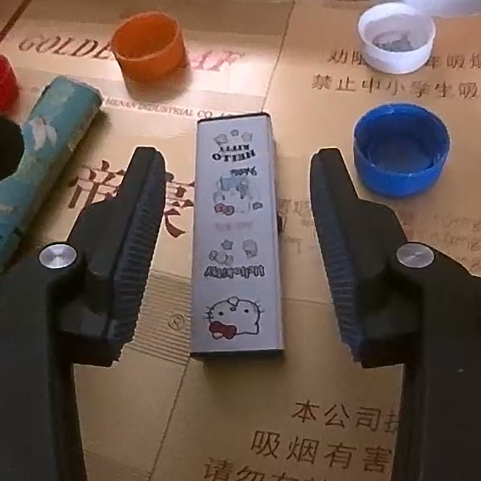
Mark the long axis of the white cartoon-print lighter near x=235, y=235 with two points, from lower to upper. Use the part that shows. x=239, y=357 and x=231, y=113
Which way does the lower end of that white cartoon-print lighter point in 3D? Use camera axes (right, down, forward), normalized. [0.04, 0.94, -0.35]
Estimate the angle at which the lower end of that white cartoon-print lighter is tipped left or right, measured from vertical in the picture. right by 2 degrees
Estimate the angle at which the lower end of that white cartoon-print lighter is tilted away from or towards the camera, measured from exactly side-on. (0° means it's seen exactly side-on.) towards the camera by 22 degrees
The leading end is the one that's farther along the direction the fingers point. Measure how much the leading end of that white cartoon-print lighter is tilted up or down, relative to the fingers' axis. up by 31 degrees
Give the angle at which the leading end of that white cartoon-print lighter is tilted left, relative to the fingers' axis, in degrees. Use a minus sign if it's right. 2
